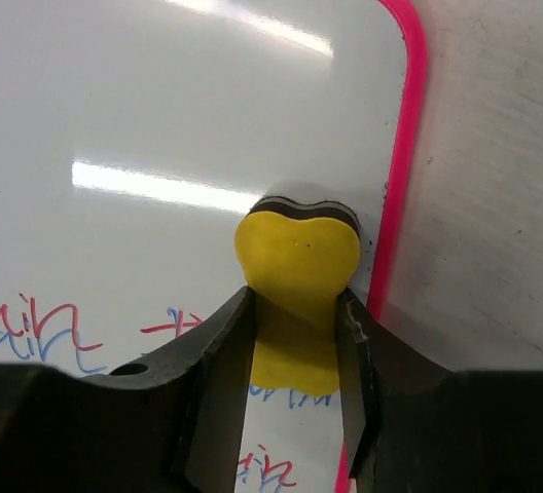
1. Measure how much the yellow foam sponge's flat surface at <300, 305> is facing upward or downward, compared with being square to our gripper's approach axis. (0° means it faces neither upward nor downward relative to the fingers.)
Up by 23 deg.
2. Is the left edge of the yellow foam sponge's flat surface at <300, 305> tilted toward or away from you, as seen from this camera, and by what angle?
Away by 5 deg.
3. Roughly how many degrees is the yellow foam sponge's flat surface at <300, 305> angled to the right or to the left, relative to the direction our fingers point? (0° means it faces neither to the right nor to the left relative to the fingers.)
Left by 2 deg.
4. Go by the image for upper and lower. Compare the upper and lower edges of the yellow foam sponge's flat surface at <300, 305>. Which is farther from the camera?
Lower.
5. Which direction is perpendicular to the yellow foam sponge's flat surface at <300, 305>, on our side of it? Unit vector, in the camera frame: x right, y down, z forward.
x=-0.13, y=0.45, z=-0.88
